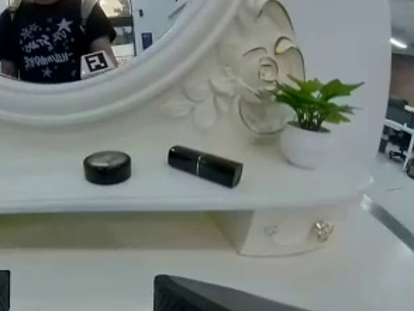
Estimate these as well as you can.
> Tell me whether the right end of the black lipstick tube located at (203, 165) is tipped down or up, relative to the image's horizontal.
down
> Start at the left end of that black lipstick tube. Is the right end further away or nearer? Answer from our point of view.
nearer
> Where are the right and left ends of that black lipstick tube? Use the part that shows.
(240, 178) and (168, 154)
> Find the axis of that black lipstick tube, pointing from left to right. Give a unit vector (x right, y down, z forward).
[0.89, 0.27, -0.37]
